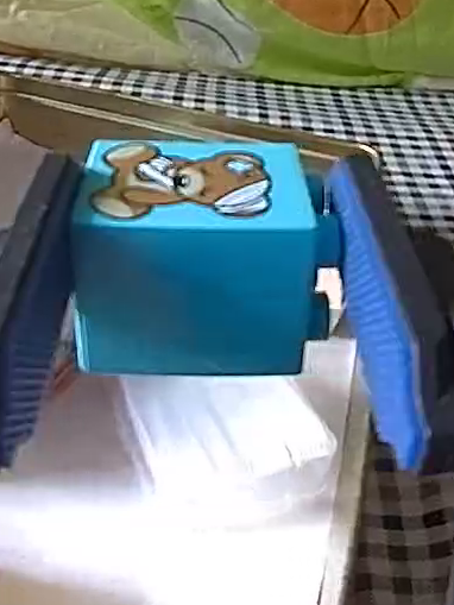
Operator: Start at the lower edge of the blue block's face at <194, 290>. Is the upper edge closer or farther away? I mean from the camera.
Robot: Closer.
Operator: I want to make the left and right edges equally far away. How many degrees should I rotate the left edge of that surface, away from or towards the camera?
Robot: Turn it 3 degrees towards the camera.
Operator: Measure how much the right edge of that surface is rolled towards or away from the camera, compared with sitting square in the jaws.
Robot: 3 degrees towards the camera.
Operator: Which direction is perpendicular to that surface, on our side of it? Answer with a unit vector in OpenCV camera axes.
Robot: [-0.01, 0.57, -0.82]
